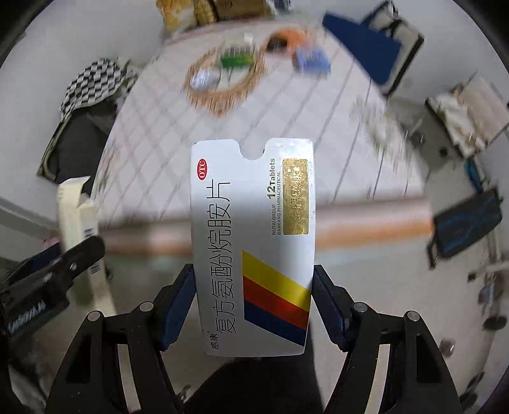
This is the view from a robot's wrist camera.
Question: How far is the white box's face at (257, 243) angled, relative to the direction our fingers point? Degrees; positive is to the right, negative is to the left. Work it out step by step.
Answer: Normal (right, down, forward): x=0.00, y=-0.06, z=-1.00
Fingers: x=-0.01, y=-0.21, z=0.98
Result: -1

